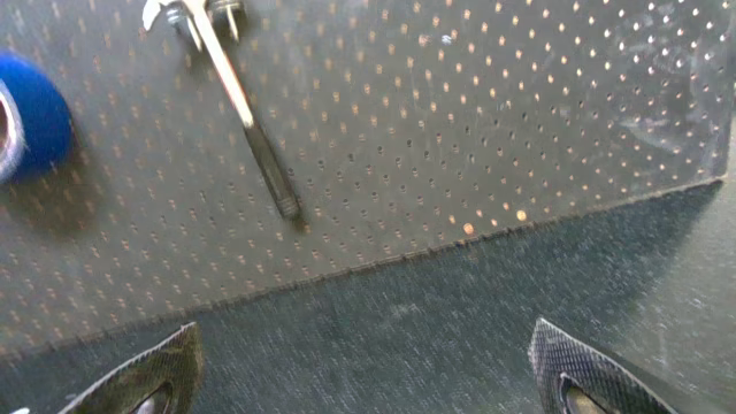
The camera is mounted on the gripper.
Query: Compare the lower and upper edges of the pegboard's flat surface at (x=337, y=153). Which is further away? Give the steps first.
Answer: Normal (right, down, forward): (0.11, 0.32, -0.94)
Result: Lower
